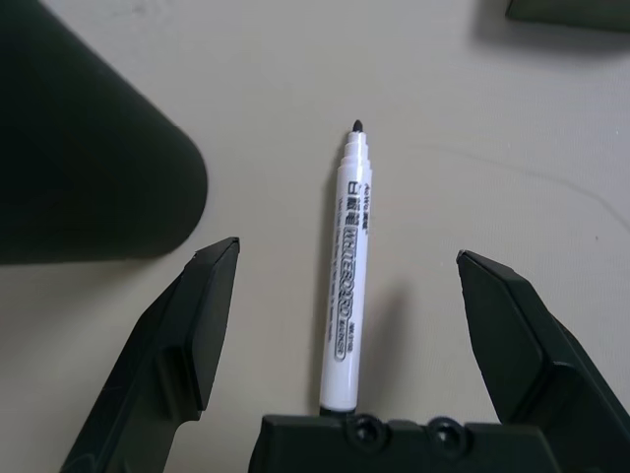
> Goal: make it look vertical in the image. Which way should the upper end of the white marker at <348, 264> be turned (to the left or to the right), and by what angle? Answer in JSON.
{"turn": "left", "degrees": 5}
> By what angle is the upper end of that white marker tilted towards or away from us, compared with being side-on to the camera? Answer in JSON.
{"direction": "away", "degrees": 3}
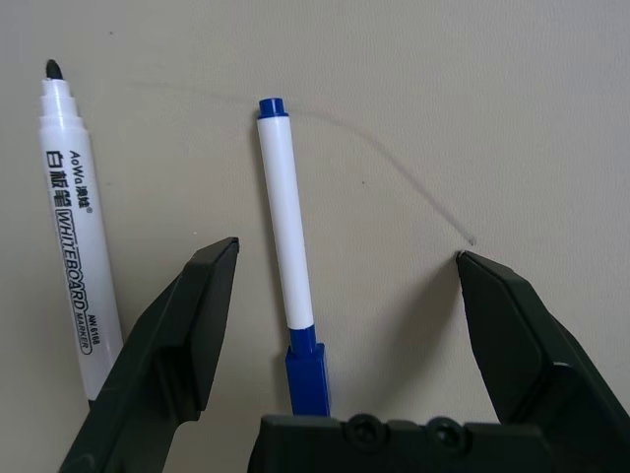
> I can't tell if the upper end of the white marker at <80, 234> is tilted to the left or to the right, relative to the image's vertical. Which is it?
Left.
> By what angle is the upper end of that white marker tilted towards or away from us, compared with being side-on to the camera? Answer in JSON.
{"direction": "towards", "degrees": 8}
